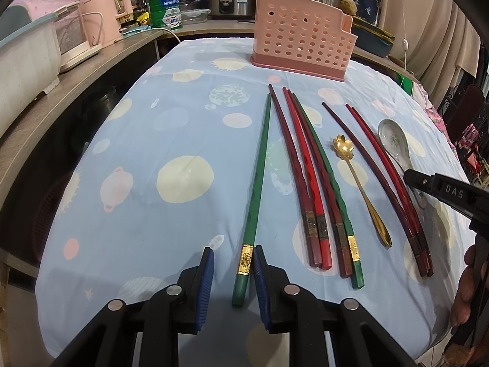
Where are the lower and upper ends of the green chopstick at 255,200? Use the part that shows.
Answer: 236,307 and 269,93
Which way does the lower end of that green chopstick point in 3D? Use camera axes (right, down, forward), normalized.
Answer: [-0.15, 0.79, -0.59]
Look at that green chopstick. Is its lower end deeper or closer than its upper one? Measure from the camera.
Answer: closer
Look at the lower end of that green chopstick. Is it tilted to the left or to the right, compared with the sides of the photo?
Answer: left
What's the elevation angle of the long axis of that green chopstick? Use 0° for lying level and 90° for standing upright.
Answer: 1°
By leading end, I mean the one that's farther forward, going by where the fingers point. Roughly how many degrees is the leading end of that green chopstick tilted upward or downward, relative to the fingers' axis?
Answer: up by 43°
